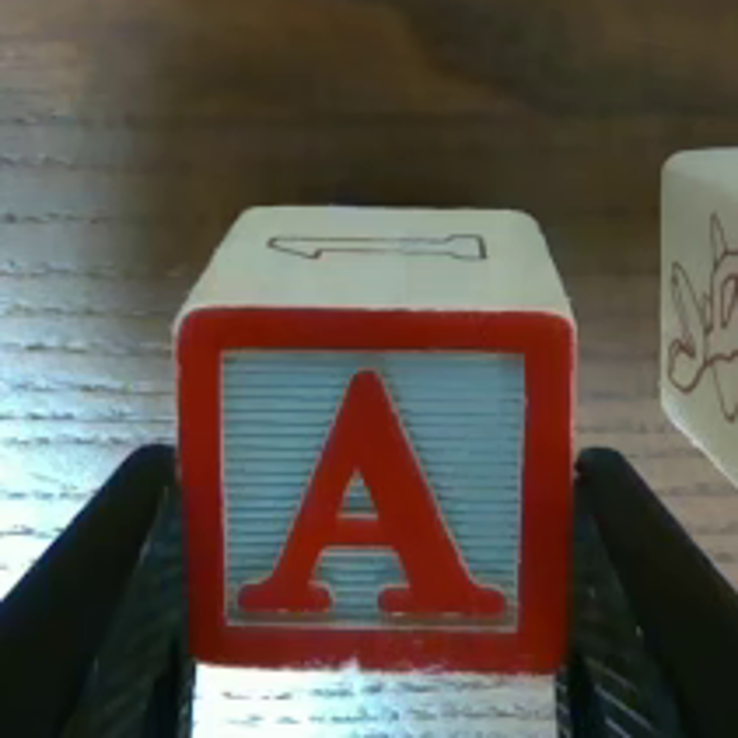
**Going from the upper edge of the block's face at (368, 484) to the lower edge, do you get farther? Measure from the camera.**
Yes

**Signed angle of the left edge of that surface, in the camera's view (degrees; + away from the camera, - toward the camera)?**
1

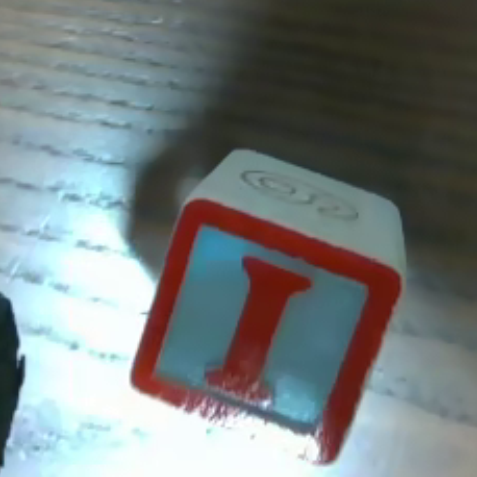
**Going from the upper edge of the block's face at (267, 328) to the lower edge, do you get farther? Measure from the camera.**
Yes

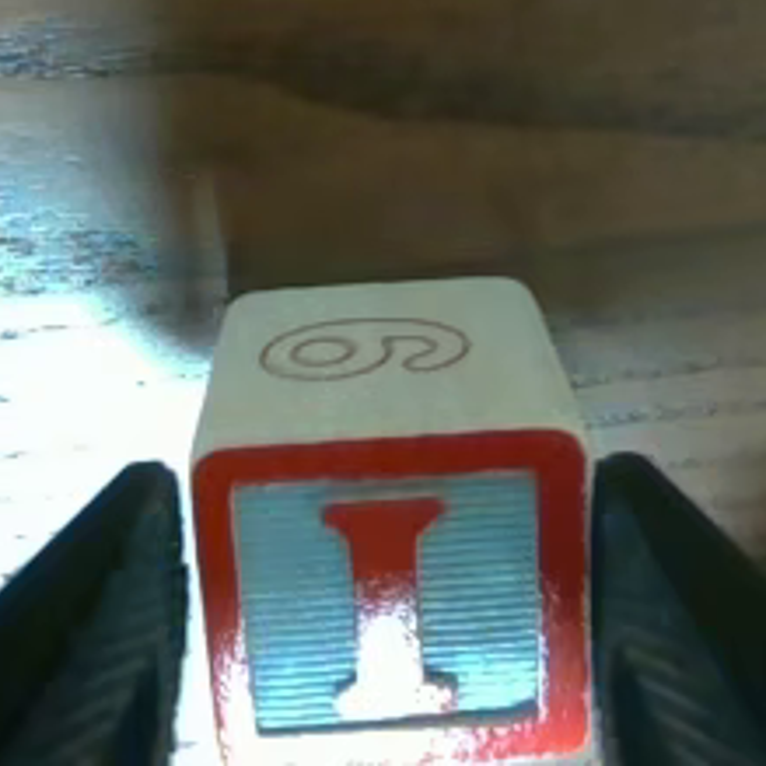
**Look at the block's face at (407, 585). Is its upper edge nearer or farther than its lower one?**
Nearer

